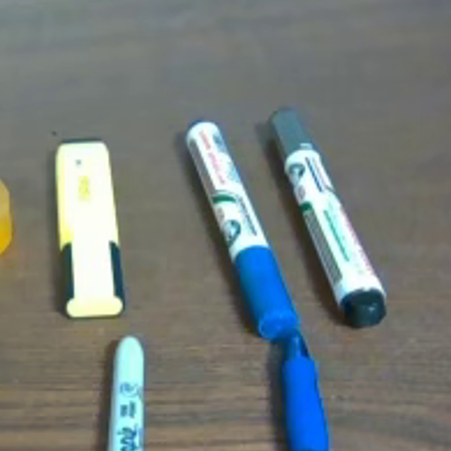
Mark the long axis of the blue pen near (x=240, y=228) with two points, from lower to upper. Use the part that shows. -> (x=284, y=336) and (x=197, y=121)
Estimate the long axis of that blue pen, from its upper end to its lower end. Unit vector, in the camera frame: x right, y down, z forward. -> x=0.24, y=0.65, z=-0.72
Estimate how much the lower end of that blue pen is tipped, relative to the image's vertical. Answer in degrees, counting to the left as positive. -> -22
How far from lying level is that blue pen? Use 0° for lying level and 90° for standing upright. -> 2°.
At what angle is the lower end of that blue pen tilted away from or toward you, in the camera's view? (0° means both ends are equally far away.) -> Toward by 47°.
